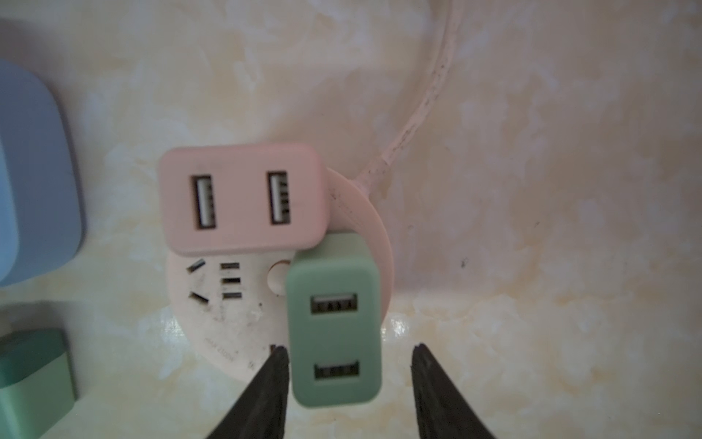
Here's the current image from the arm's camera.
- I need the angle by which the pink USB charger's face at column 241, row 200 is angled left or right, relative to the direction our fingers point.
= 4° right.
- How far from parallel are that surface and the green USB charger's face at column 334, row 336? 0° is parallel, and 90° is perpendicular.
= 1°.
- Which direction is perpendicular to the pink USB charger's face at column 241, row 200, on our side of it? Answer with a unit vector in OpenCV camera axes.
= [0.09, 0.11, -0.99]
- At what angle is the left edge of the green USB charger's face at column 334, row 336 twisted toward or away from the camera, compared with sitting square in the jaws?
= 3° toward the camera.
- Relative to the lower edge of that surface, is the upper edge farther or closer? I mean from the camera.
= Closer.
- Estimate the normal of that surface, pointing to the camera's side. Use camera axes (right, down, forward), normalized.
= [0.07, 0.12, -0.99]
